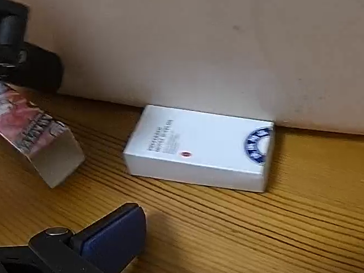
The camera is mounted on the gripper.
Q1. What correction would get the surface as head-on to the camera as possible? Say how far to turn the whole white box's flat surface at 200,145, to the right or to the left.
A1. Turn it right by 7°.

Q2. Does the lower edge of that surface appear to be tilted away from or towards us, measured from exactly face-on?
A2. Towards.

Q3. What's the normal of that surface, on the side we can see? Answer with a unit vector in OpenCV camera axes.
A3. (-0.12, -0.69, -0.71)

